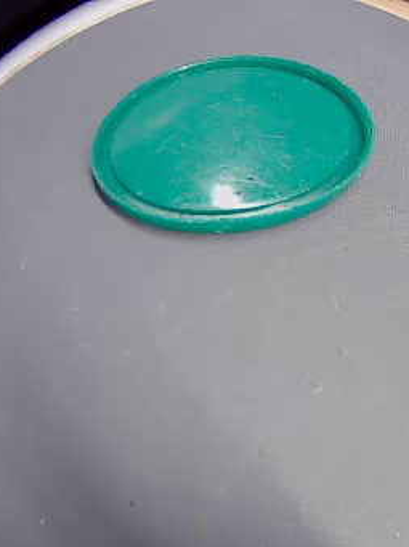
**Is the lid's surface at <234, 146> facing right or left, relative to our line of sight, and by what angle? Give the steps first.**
Normal (right, down, forward): x=-0.09, y=-0.40, z=-0.91
Result: 1° left

